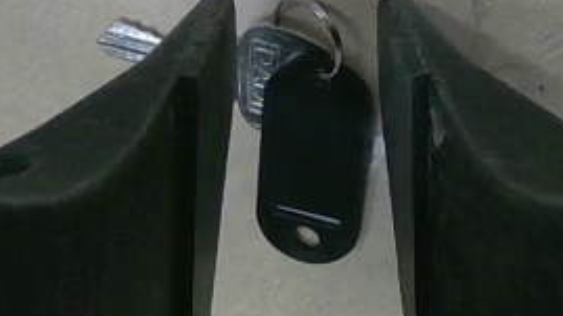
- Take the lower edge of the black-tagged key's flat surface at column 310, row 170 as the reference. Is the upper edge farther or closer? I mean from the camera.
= closer
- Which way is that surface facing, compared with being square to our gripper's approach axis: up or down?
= up
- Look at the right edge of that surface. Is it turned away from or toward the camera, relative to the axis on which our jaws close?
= toward the camera
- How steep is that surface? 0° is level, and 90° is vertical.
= 4°
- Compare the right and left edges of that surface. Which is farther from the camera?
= the left edge
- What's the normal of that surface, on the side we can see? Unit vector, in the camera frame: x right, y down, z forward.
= x=-0.27, y=0.50, z=-0.82
